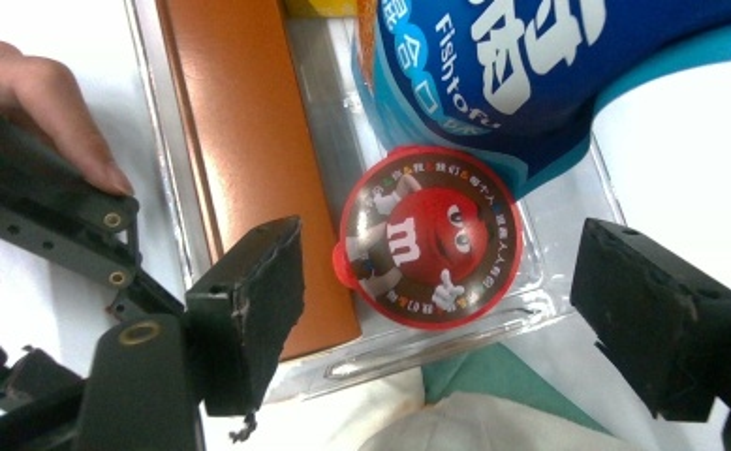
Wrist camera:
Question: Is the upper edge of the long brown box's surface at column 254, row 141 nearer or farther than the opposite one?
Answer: farther

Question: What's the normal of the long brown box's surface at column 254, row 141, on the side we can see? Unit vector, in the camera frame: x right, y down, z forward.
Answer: [0.05, -0.12, -0.99]

